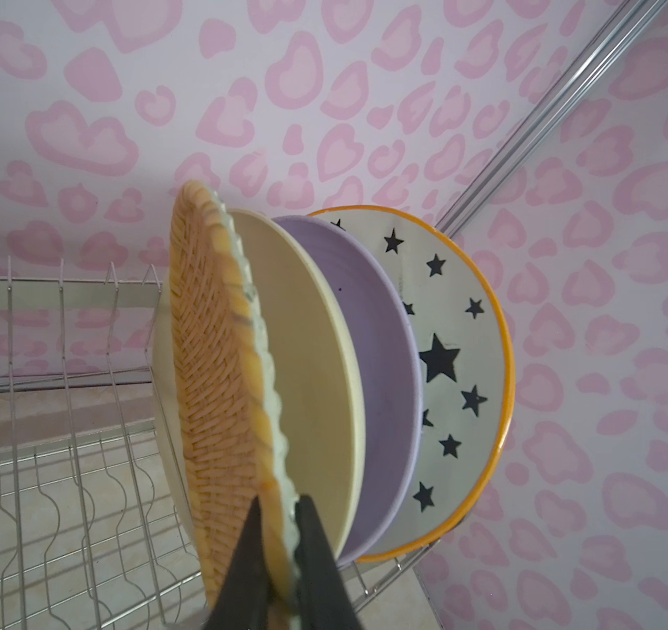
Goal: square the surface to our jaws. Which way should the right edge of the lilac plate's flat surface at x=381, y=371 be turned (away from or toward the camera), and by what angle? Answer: Turn it 41° away from the camera
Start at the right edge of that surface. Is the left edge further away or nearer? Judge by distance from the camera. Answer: Further away
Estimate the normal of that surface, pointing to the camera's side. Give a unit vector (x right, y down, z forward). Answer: (-0.52, -0.12, -0.85)
